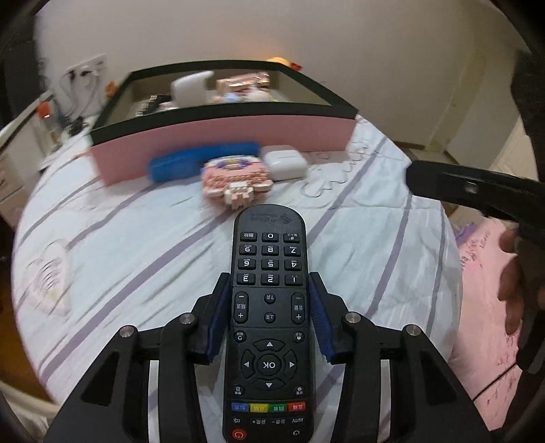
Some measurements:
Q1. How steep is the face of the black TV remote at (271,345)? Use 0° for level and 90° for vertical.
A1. 5°

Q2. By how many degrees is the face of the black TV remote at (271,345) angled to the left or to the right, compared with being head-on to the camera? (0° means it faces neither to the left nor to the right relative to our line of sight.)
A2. 5° right

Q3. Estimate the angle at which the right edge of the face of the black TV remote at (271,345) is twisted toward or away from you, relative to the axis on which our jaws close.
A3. 3° away

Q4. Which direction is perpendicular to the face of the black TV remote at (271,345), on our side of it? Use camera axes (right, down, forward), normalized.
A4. (0.09, -0.64, -0.76)

